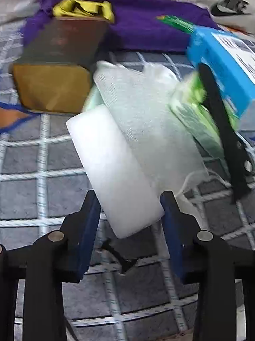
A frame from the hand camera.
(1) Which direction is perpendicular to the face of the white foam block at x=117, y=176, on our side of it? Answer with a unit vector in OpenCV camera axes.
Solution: [-0.06, -0.17, -0.98]
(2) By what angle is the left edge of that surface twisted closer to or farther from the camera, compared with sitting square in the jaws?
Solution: farther from the camera by 4°
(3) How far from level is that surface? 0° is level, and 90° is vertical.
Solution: 21°
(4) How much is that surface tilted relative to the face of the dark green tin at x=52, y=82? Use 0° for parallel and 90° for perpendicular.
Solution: 72°
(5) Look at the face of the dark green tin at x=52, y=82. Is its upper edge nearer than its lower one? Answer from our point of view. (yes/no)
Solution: yes
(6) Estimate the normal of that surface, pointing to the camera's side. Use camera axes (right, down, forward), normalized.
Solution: [-0.06, 0.88, -0.46]
